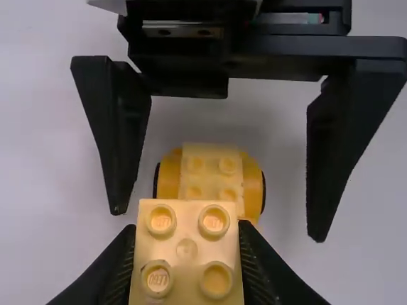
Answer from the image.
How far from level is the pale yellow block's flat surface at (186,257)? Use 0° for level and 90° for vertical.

2 deg

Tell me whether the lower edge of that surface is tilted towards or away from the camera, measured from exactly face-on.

towards

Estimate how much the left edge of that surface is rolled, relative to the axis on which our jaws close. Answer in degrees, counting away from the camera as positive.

0

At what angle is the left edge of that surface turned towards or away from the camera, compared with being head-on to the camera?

0 deg

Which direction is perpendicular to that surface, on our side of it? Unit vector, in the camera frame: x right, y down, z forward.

[0.05, -0.50, -0.87]

